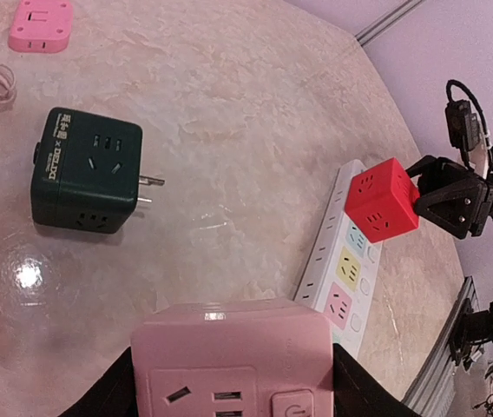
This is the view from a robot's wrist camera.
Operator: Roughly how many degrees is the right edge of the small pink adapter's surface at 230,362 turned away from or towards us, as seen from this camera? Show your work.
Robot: Normal (right, down, forward): (0.08, -0.24, -0.97)
Result: 1 degree away from us
